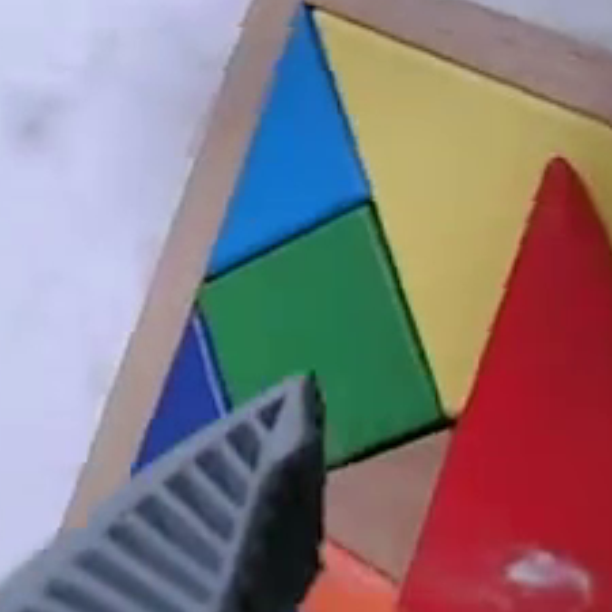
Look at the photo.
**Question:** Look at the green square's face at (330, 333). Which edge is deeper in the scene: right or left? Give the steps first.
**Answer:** Normal (right, down, forward): [-0.51, -0.02, -0.86]
Result: left

